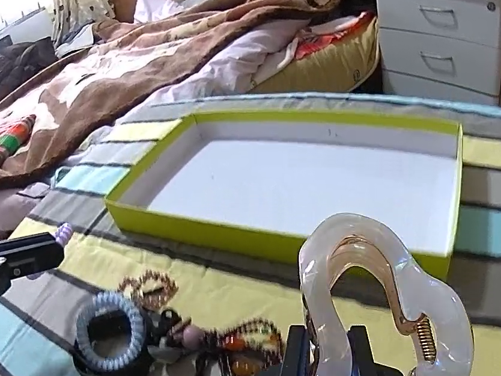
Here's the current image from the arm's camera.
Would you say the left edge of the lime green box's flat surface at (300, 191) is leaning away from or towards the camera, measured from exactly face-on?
away from the camera
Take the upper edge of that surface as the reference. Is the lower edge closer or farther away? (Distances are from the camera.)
closer
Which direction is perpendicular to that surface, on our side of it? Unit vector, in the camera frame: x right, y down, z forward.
(-0.25, -0.77, -0.59)
